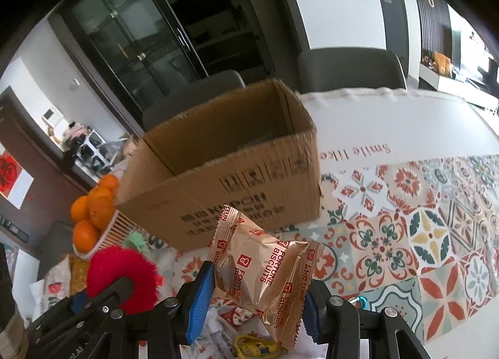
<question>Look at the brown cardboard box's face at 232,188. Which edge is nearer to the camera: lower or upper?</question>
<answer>The upper edge</answer>
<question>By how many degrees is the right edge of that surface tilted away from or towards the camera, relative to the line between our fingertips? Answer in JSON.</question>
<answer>{"direction": "away", "degrees": 7}</answer>
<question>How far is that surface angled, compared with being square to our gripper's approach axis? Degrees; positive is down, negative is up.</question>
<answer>43</answer>
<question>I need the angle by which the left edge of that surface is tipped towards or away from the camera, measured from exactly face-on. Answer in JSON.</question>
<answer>{"direction": "towards", "degrees": 5}</answer>
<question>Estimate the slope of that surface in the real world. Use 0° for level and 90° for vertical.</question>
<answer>90°</answer>
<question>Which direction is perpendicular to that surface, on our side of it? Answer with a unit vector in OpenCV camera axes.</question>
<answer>x=0.11, y=0.73, z=-0.67</answer>
